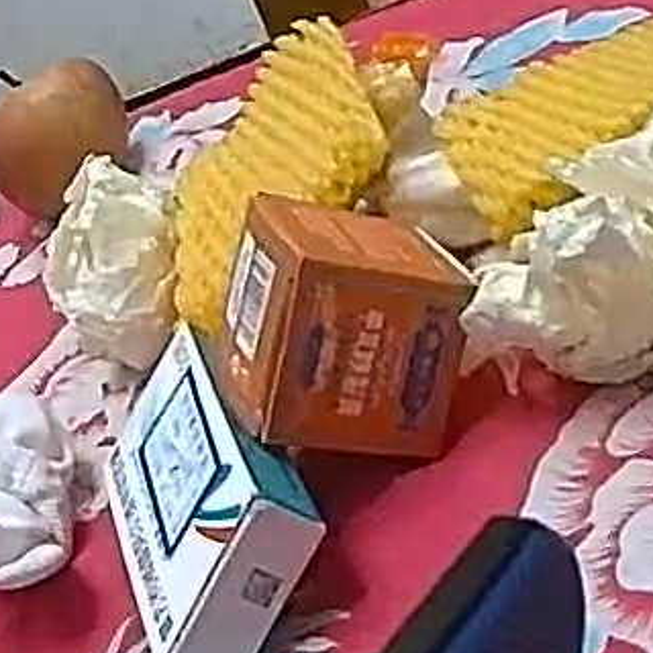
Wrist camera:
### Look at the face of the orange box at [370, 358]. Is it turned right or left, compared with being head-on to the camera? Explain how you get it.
Normal (right, down, forward): x=0.32, y=0.38, z=-0.87
Result: right

